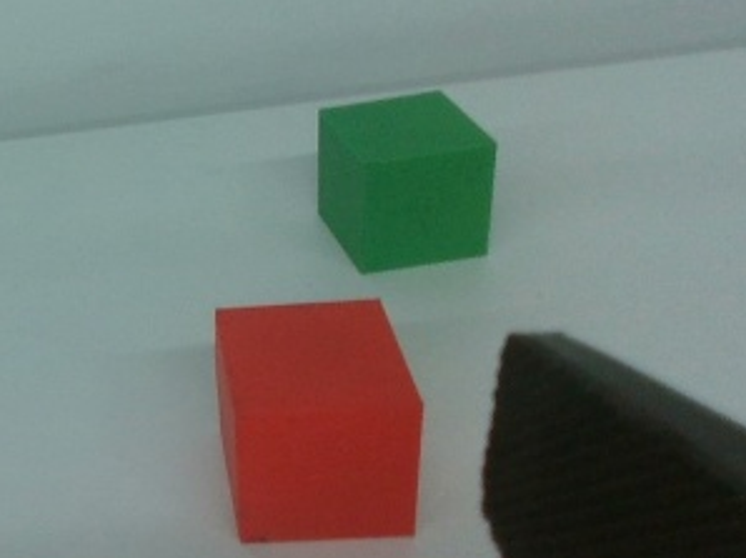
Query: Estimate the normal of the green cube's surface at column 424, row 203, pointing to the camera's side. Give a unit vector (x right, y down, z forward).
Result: [0.28, 0.58, -0.76]
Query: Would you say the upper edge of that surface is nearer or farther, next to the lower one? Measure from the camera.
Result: Nearer.
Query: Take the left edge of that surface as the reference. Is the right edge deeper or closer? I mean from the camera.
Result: Deeper.
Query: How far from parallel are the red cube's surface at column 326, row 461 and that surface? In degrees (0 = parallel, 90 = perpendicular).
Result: 4°.
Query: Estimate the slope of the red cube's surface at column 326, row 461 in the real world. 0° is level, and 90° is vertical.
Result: 89°.
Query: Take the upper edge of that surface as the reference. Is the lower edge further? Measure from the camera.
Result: Yes.
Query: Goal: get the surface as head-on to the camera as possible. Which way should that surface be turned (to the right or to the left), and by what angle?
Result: Turn it left by 13°.
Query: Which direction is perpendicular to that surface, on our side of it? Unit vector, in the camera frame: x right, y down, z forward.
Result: [0.22, 0.56, -0.80]
